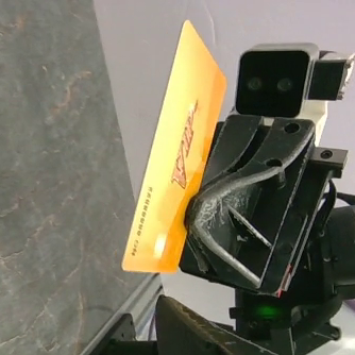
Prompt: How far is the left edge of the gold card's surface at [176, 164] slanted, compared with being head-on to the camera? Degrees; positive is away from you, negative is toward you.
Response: -66

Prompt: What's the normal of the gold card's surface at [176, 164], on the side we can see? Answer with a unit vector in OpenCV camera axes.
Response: x=0.90, y=0.16, z=-0.39

